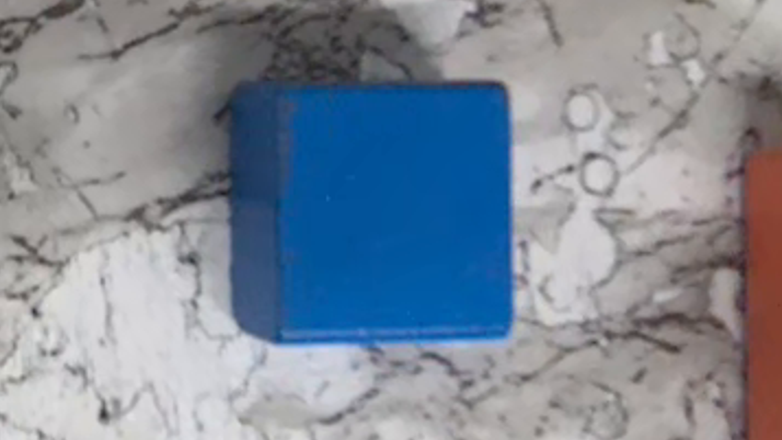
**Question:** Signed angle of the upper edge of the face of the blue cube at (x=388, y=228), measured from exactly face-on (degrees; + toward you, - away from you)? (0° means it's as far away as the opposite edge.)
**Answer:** 6

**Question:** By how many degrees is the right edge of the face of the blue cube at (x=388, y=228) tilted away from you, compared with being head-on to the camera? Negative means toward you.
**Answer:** 27

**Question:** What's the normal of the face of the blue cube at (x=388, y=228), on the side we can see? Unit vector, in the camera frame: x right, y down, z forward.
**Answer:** x=0.45, y=0.10, z=-0.89

